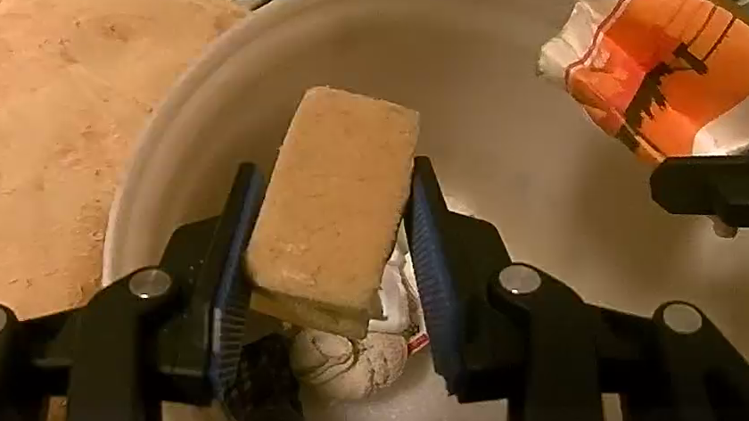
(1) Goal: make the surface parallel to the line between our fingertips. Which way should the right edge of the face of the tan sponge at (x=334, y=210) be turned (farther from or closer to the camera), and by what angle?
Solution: Turn it closer to the camera by 6°
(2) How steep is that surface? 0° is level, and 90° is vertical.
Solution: 8°
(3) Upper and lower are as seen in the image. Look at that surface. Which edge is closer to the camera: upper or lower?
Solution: Lower
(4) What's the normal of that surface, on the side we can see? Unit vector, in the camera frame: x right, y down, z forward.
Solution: x=0.17, y=-0.42, z=-0.89
